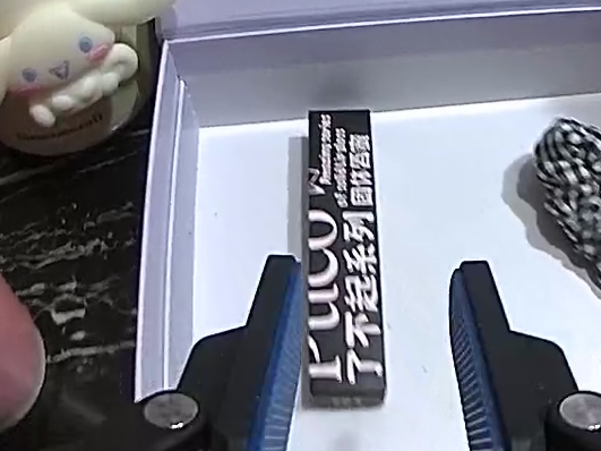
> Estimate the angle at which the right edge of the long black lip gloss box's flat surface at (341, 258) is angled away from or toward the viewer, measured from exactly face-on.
Toward by 1°
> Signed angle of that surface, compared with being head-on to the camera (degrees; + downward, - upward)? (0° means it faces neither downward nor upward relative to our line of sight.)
-26
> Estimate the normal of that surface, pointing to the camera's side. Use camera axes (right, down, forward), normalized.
(-0.06, -0.48, -0.88)
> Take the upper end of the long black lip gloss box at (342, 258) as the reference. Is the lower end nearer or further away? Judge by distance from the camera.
Nearer
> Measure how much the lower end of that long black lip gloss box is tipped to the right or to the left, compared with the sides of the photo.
Right by 3°
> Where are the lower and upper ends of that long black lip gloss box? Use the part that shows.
(350, 406) and (335, 109)
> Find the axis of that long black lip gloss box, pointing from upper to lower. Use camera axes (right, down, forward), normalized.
(0.01, 0.88, -0.48)
